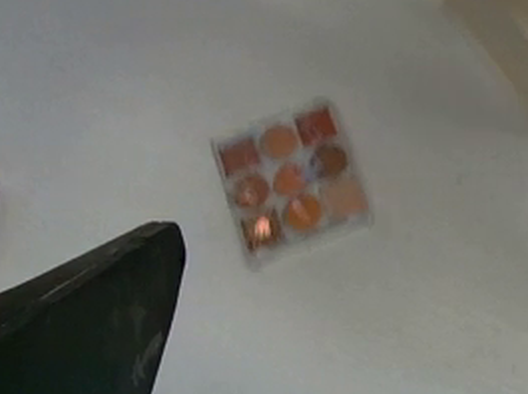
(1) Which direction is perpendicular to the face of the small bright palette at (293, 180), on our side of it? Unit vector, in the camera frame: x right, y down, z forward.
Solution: x=-0.31, y=-0.31, z=-0.90
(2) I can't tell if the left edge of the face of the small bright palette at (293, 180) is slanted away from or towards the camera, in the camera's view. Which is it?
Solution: Away from the camera.
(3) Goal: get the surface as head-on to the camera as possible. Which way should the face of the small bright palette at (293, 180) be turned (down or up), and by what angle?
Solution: Turn it 20° down.
